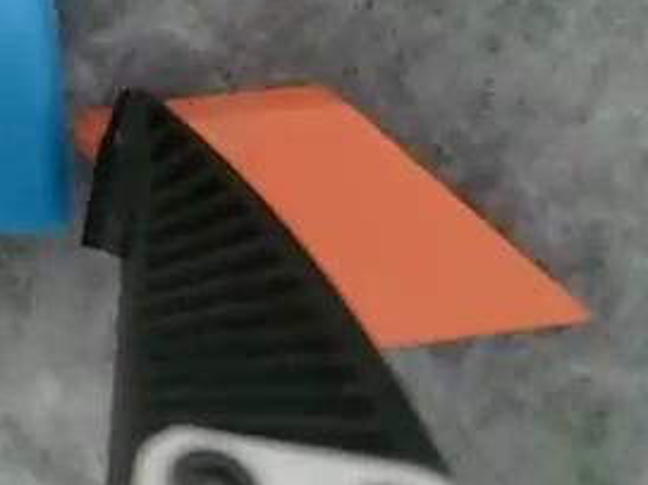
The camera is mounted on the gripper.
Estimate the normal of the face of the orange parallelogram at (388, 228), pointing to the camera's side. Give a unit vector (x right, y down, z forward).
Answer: x=0.38, y=0.43, z=-0.82
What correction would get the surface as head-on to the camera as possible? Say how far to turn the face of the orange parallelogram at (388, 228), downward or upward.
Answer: Turn it upward by 27°
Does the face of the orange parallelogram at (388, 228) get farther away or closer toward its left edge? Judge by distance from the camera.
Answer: Closer
